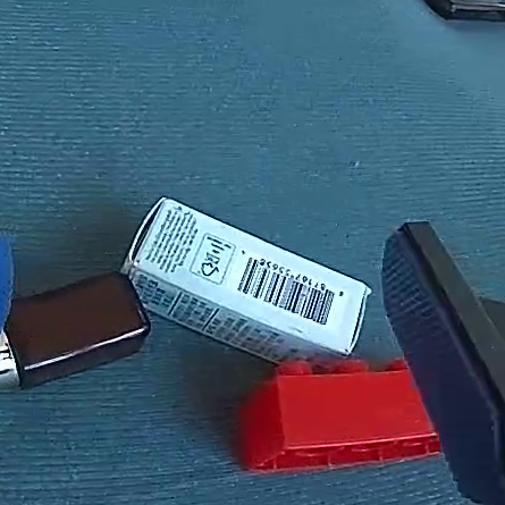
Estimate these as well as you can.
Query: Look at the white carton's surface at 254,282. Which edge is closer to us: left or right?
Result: Left
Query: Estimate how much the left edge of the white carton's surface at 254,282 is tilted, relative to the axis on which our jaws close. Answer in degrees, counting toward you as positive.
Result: 13
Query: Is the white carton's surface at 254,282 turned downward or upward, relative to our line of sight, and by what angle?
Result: Up by 26 deg
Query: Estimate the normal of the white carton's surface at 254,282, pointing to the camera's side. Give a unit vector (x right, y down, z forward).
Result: [0.30, -0.45, -0.84]
